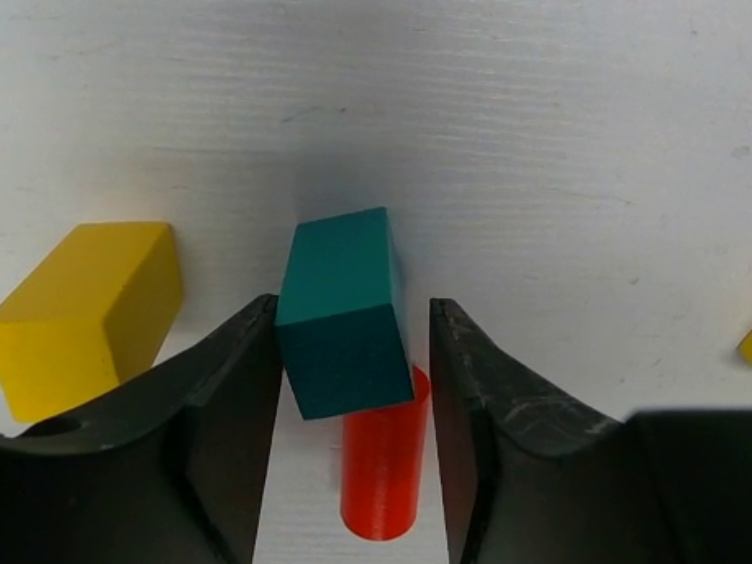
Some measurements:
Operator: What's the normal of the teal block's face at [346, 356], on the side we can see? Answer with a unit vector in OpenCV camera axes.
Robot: (0.06, 0.42, -0.91)
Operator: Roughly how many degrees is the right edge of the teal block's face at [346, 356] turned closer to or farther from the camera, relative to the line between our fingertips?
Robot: 4 degrees farther
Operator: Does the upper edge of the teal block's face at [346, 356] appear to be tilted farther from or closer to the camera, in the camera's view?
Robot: closer
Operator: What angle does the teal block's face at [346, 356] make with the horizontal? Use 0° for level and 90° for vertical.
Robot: 5 degrees
